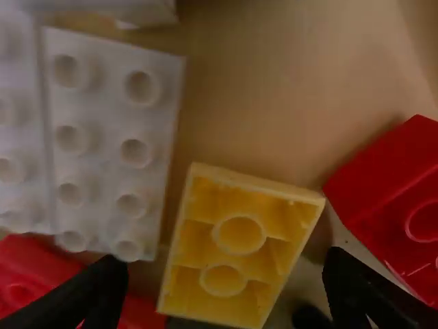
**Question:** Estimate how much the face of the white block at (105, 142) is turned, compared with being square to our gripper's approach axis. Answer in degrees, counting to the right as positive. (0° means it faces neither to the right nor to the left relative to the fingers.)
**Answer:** 0

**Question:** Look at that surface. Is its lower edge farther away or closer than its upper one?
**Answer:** Farther away

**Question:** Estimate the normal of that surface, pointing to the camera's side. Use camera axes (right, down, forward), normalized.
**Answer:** (-0.02, 0.40, -0.92)

